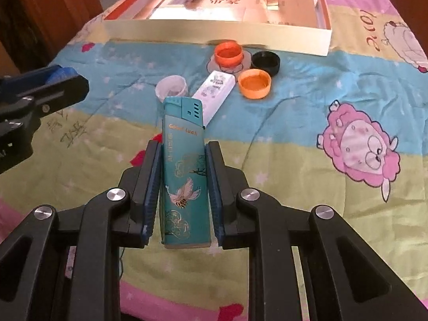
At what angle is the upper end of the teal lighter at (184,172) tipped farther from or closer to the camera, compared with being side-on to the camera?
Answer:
18° farther.
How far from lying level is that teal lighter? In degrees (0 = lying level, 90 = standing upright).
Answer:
11°.
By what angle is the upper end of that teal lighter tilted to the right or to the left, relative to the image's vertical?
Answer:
3° left.
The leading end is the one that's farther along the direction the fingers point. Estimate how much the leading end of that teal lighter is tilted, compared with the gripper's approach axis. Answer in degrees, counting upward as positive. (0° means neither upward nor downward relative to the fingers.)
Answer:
38
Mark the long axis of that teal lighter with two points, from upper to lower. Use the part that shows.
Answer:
(181,95) and (188,248)
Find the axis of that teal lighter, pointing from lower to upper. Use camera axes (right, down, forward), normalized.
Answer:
x=-0.10, y=-0.94, z=0.32
